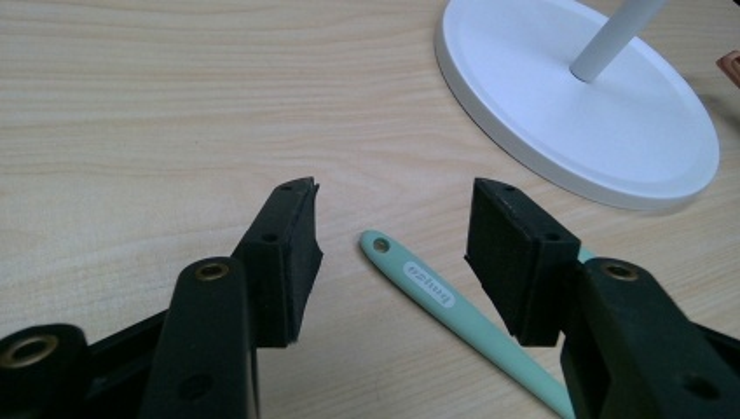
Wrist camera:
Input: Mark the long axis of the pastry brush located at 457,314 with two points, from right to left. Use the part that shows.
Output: 577,415 and 361,233
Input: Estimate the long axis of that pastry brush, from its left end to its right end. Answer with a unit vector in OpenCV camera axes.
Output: x=0.76, y=0.63, z=-0.13
